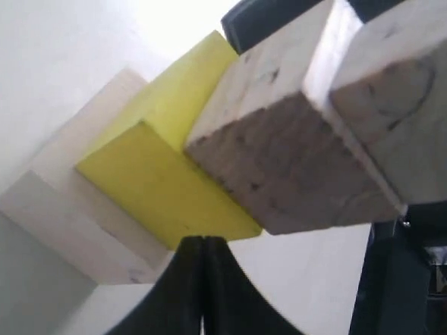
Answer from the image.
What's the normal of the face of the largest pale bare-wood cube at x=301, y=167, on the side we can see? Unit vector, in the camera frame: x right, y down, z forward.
x=-0.38, y=0.70, z=-0.61
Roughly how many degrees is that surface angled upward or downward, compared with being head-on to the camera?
46 degrees downward
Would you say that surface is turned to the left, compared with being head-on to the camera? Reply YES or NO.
YES
